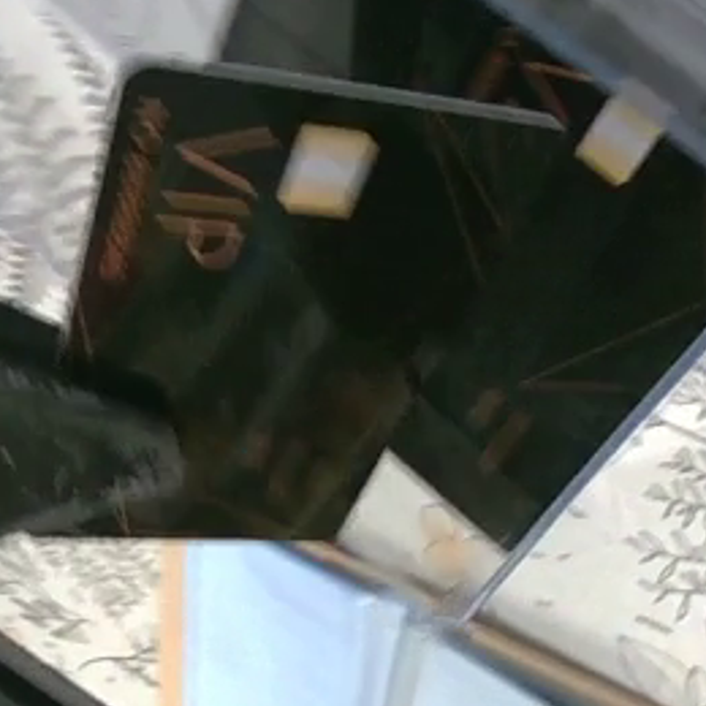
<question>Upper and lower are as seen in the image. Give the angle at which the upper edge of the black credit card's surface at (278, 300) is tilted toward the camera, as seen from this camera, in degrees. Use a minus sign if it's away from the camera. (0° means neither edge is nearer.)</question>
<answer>40</answer>
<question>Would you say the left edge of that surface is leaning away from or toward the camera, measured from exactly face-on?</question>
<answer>toward the camera</answer>
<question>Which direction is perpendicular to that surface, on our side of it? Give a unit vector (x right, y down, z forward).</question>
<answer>[0.43, 0.63, -0.65]</answer>
